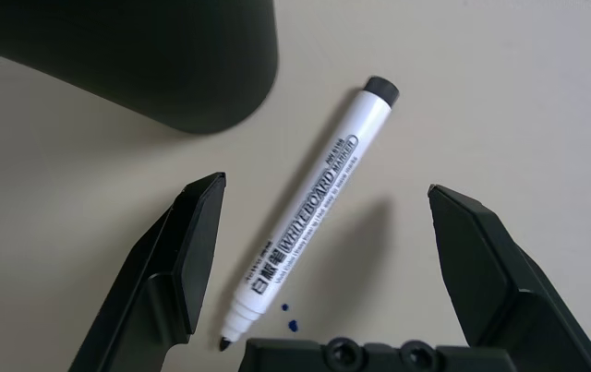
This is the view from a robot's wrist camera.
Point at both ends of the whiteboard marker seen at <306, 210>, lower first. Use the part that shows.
<220, 349> and <387, 80>
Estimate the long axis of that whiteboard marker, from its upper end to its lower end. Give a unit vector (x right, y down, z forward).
[-0.53, 0.85, -0.03]
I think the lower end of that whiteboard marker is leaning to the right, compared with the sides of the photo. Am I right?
no
